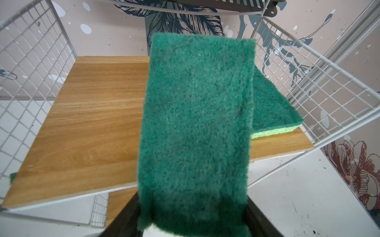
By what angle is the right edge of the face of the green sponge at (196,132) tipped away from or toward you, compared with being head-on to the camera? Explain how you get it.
Normal (right, down, forward): [-0.08, -0.09, -0.99]
Result: toward me by 2 deg

